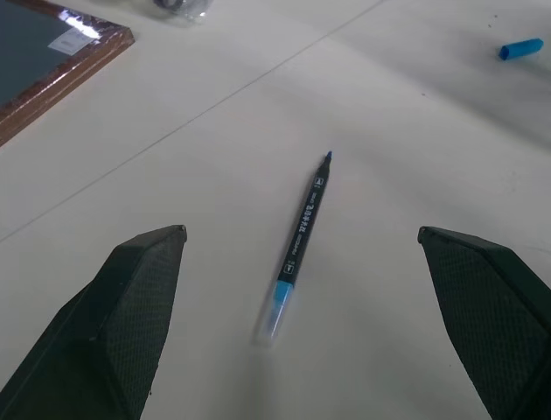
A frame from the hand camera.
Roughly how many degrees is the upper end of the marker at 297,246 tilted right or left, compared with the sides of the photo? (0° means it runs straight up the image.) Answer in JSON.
{"direction": "right", "degrees": 19}
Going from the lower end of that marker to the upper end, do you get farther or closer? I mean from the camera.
farther
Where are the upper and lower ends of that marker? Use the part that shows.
330,151 and 263,343
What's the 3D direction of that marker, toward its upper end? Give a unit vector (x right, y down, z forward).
x=0.33, y=-0.81, z=0.49
